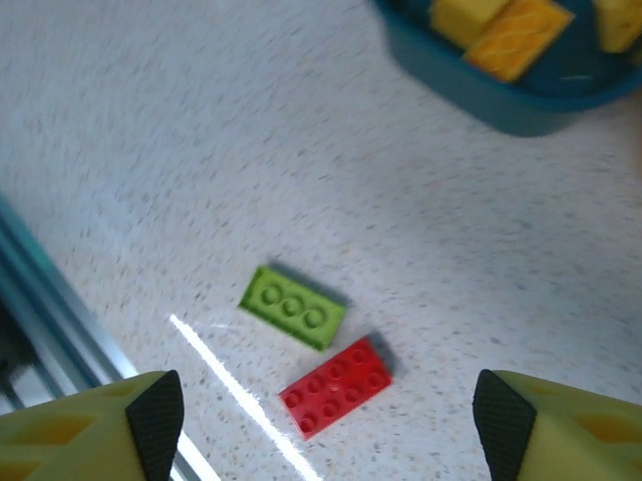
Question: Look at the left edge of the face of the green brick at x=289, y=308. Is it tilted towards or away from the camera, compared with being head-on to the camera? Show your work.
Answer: Normal (right, down, forward): x=-0.17, y=-0.20, z=-0.96
Result: Away

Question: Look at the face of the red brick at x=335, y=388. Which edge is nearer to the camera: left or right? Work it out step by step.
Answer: Normal (right, down, forward): x=-0.18, y=-0.20, z=-0.96
Result: Right

